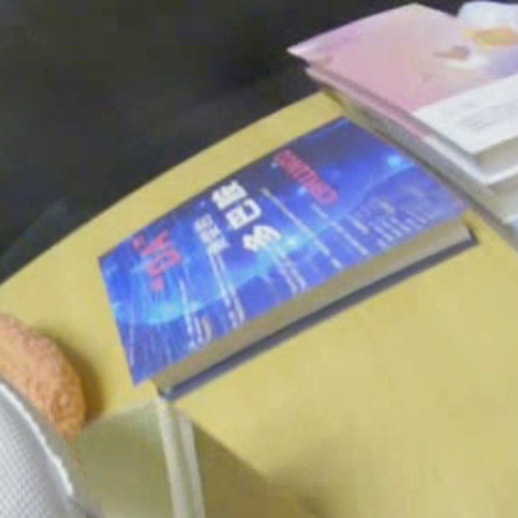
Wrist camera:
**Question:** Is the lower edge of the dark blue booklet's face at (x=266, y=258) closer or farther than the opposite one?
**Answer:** closer

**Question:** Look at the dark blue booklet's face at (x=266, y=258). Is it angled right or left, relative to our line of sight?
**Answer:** left

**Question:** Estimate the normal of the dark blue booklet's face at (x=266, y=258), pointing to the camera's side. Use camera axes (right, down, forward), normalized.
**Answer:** x=-0.45, y=-0.59, z=-0.67

